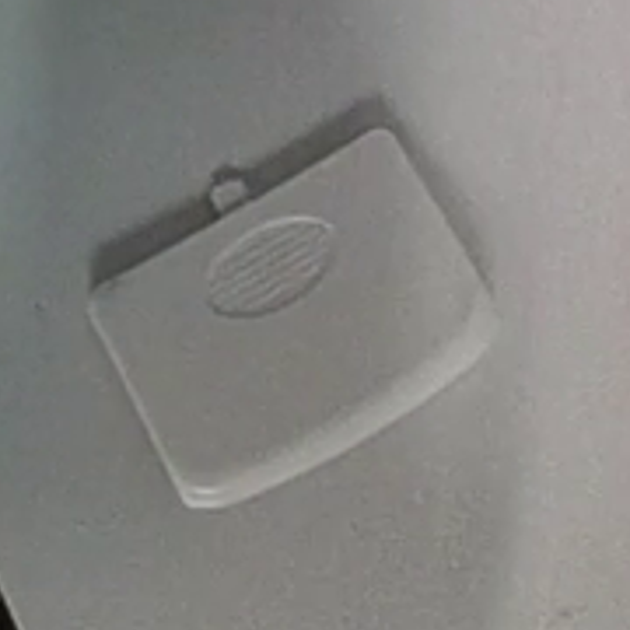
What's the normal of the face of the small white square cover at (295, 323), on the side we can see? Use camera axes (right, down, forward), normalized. [0.12, -0.05, -0.99]
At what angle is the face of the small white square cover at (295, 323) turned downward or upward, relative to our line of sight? Upward by 3 degrees.
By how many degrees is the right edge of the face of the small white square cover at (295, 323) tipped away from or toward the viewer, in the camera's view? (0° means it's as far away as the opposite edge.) Away from the viewer by 6 degrees.
